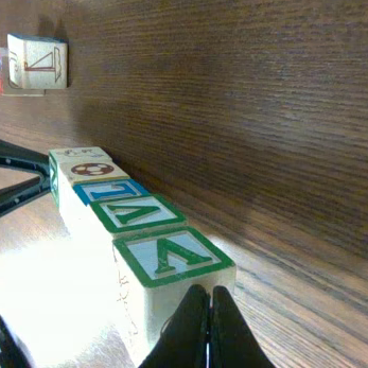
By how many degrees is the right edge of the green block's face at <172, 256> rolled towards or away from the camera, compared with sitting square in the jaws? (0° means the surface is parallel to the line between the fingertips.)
Away from the camera by 5 degrees

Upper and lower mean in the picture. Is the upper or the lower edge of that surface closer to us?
The lower edge

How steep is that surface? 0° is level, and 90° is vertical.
89 degrees

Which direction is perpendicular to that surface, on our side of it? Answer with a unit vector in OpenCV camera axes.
x=0.07, y=-0.95, z=-0.30

